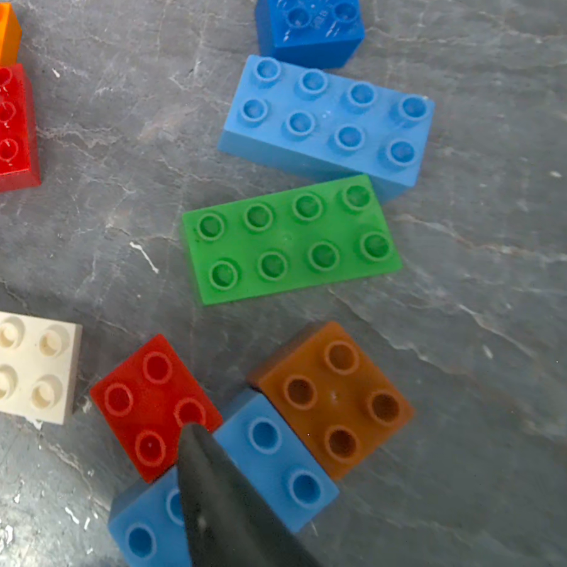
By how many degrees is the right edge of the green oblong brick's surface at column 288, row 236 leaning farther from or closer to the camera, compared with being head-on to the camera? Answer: farther by 15°
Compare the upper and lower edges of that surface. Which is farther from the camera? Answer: upper
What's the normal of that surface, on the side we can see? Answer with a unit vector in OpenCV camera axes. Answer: (0.25, -0.13, -0.96)
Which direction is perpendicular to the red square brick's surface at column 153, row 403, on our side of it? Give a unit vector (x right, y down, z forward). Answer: (0.20, -0.15, -0.97)
